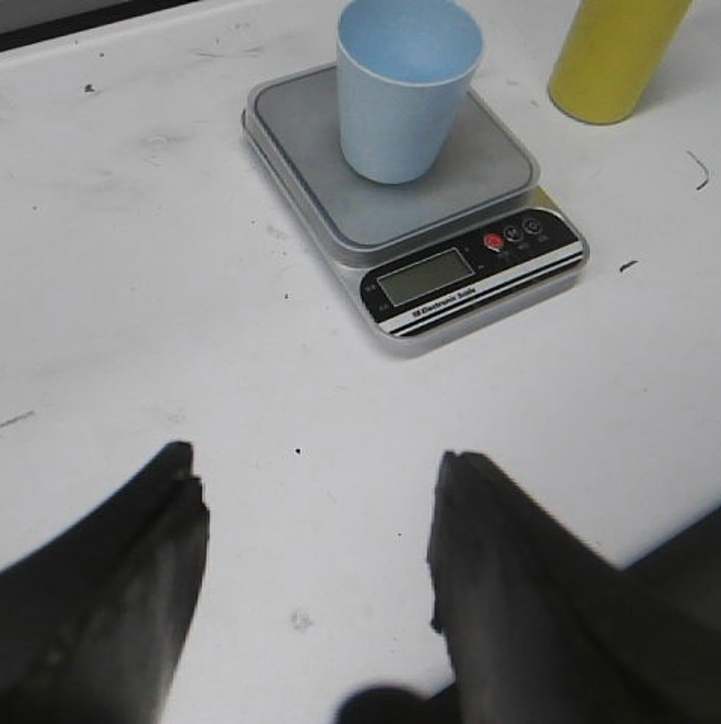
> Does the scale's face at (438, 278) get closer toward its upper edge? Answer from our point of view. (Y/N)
N
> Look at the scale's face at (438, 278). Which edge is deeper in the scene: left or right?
right
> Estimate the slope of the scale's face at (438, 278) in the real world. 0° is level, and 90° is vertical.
7°
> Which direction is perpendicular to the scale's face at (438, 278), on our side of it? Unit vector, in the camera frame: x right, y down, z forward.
x=0.17, y=-0.40, z=-0.90
